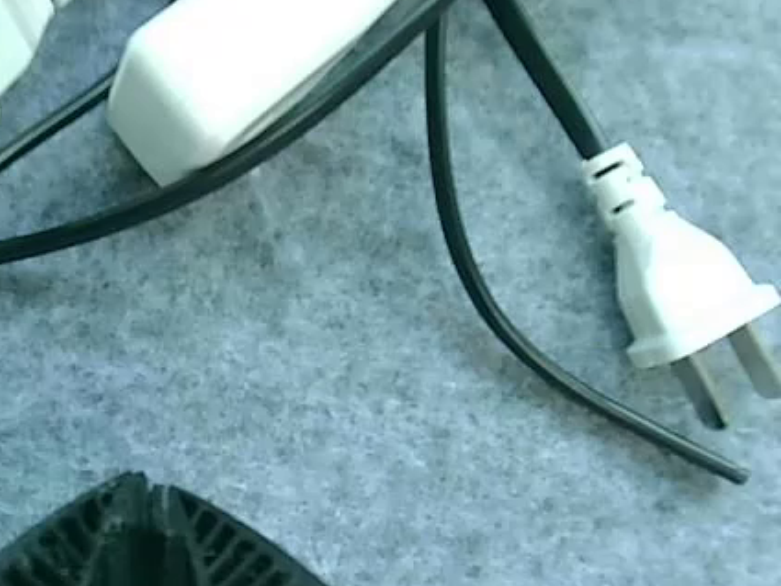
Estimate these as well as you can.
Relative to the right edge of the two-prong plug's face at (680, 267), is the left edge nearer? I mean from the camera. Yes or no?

Yes

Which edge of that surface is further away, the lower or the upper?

Upper

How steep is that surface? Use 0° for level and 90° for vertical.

8°

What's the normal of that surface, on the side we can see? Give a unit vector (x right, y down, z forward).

(0.23, -0.37, -0.90)

